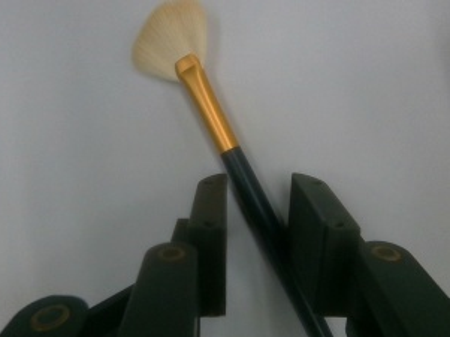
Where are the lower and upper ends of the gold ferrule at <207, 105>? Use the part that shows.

<229, 149> and <183, 57>

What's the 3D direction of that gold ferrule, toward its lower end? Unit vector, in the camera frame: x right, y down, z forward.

(0.44, 0.89, -0.14)

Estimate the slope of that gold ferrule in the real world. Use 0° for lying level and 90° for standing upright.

2°

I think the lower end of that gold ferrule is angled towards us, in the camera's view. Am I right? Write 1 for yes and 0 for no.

1

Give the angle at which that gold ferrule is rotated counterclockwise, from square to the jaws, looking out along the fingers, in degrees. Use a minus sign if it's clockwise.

28

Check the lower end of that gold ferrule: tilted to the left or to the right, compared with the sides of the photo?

To the right

